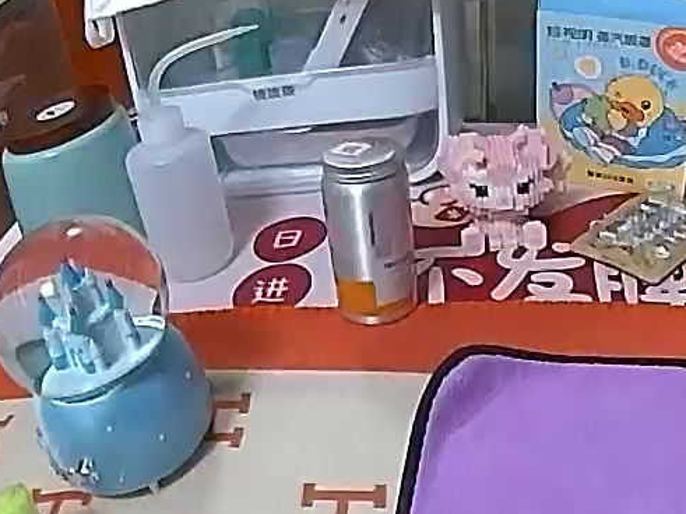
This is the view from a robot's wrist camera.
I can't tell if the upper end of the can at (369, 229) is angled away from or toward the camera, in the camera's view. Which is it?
Toward the camera
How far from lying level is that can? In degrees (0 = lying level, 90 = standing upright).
83 degrees
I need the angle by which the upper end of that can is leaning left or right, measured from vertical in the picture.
Left by 6 degrees
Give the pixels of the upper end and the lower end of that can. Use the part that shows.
(360, 136) and (380, 323)
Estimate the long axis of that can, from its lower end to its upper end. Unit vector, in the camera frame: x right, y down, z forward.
[-0.13, -0.90, -0.43]
